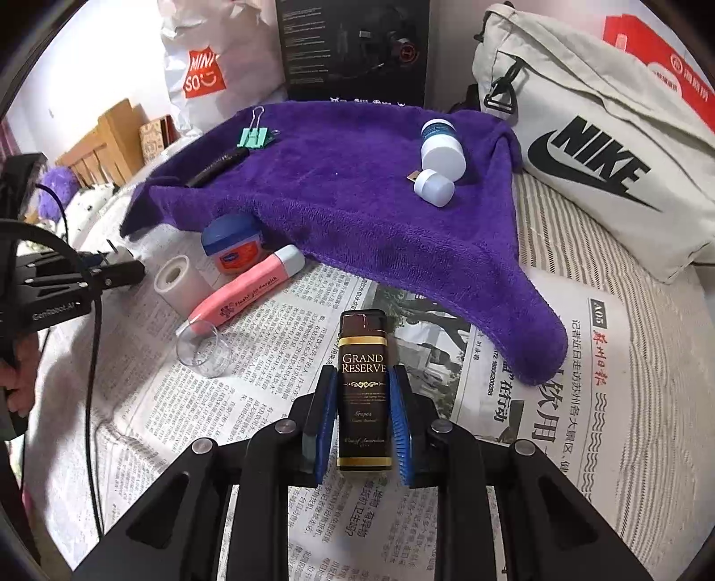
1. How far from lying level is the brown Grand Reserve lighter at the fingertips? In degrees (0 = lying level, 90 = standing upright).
4 deg
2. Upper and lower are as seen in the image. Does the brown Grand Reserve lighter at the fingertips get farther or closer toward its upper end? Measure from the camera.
farther
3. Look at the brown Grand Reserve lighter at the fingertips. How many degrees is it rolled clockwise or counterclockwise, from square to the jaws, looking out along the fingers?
3 deg counterclockwise
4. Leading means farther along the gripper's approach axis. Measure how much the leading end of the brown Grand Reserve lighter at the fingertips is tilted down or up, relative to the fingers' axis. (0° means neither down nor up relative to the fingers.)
46 deg up
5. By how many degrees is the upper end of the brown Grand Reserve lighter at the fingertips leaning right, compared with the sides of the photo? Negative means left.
-2
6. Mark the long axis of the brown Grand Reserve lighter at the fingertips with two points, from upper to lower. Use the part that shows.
(x=360, y=309) and (x=367, y=470)
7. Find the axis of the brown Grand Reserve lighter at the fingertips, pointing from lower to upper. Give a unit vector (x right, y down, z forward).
(-0.03, -0.84, 0.54)
